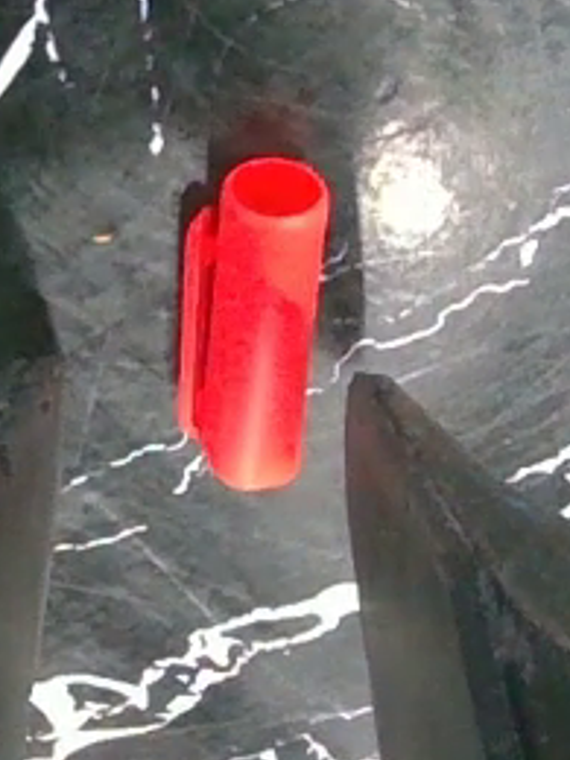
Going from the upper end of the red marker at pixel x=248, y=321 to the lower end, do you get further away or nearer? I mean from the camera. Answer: further away
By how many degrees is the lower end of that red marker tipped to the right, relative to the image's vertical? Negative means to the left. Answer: -6
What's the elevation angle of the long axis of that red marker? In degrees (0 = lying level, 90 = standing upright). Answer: 6°
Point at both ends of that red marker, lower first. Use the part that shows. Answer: x=231, y=488 and x=264, y=156
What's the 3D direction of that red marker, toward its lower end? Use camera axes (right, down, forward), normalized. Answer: (-0.10, 0.75, 0.66)
